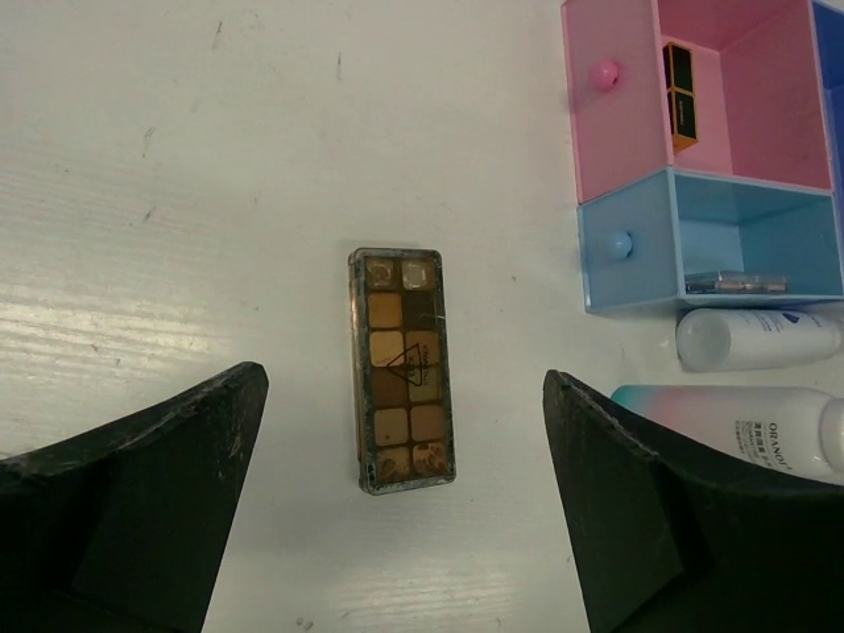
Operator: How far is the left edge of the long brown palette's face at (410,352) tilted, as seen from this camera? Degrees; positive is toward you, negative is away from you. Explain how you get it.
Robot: Normal (right, down, forward): (0.40, -0.11, -0.91)
Result: 22
